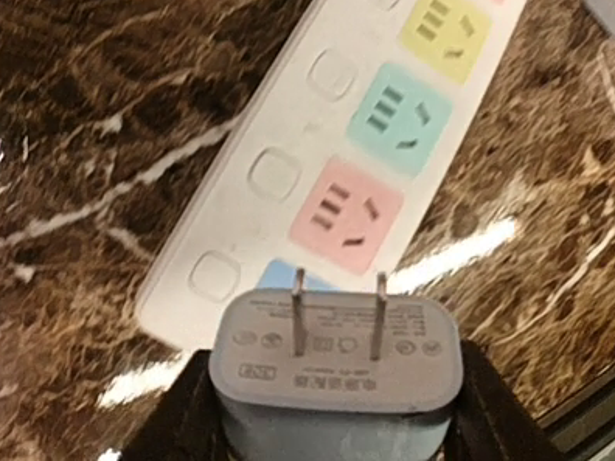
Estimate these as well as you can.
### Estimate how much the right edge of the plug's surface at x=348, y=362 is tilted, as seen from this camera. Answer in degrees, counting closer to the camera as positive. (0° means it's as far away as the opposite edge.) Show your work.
Normal (right, down, forward): x=0.00, y=-0.66, z=-0.75
Result: -3

